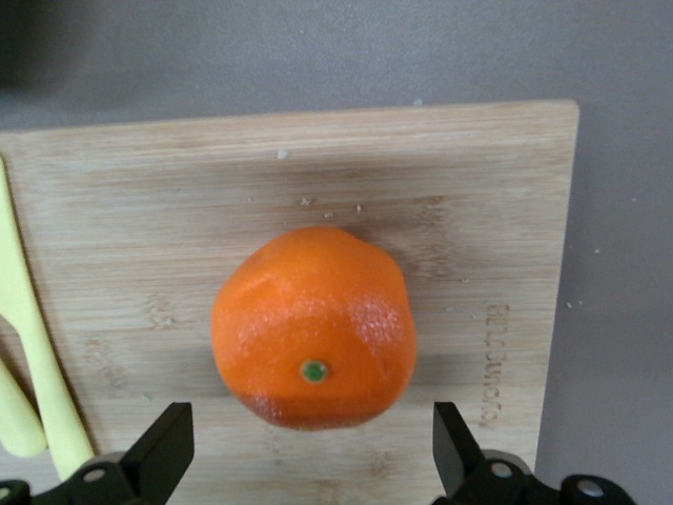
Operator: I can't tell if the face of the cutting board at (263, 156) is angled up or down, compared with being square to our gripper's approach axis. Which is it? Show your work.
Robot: Normal (right, down, forward): (-0.03, 0.31, -0.95)
Fingers: (0.01, -0.08, 1.00)
Result: Down.
